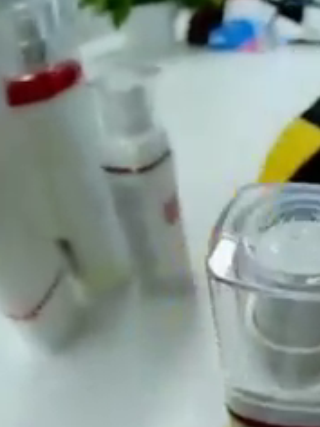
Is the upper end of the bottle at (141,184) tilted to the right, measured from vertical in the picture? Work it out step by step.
Ends: upper (119,72); lower (170,295)
Result: no
